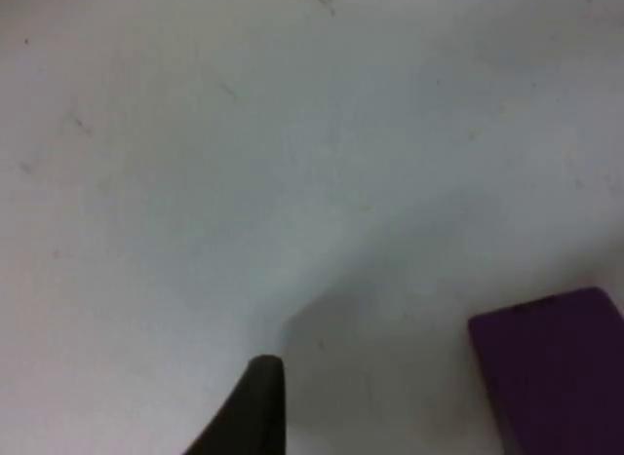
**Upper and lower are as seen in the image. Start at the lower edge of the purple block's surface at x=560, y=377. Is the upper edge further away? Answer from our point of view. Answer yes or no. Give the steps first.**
Normal (right, down, forward): x=-0.22, y=-0.70, z=-0.68
Result: Yes.

